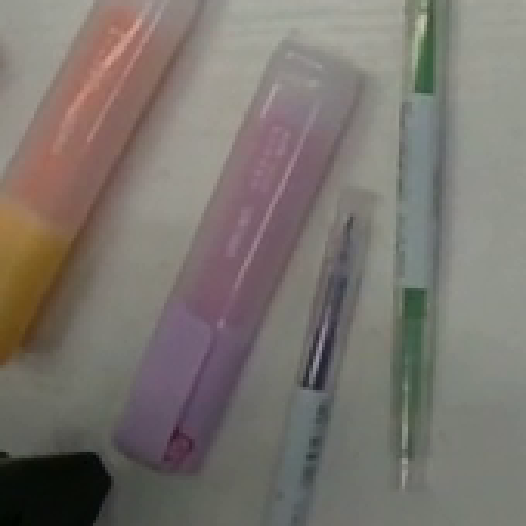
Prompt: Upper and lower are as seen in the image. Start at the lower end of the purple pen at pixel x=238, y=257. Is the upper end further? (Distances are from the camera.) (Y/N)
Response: N

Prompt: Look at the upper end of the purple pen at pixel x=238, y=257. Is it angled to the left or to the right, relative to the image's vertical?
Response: Right

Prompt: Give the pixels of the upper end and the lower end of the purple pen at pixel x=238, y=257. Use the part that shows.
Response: x=325, y=54 and x=150, y=465

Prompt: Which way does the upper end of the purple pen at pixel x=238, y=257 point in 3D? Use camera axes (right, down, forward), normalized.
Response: [0.38, -0.91, -0.16]

